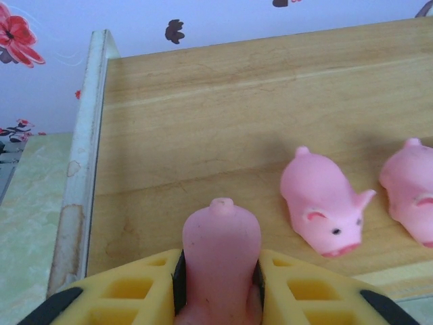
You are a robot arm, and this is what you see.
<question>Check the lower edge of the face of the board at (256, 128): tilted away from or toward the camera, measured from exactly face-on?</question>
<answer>toward</answer>
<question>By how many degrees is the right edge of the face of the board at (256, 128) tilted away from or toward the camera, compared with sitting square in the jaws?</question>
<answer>toward by 2 degrees</answer>
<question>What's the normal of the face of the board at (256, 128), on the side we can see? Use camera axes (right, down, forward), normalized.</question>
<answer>[-0.04, -0.55, -0.84]</answer>
